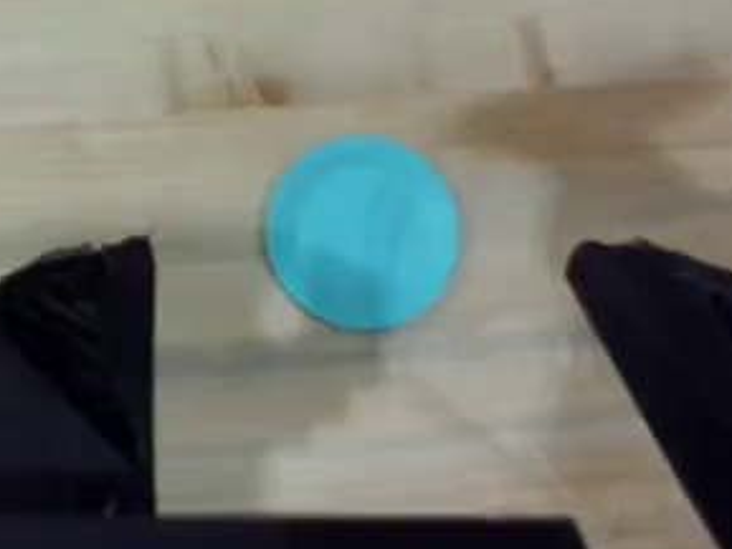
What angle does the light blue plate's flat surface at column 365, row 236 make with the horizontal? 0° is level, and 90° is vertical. 1 degree
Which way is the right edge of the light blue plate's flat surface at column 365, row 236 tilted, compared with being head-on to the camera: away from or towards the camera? Away from the camera
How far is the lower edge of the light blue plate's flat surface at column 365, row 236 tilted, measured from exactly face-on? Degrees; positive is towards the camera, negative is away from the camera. 4
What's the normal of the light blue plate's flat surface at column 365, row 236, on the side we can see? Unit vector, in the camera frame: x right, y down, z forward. x=0.26, y=-0.03, z=-0.97
